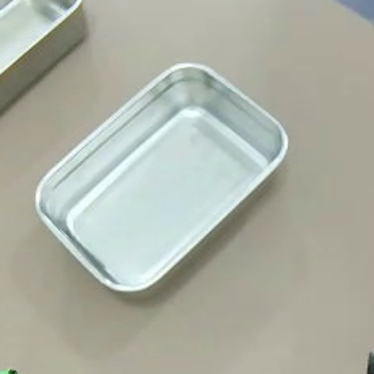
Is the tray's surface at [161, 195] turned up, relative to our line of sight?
Yes.

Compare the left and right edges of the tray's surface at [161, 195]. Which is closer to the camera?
Right.

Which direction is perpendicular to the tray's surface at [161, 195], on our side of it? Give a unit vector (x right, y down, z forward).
(-0.10, -0.43, -0.90)

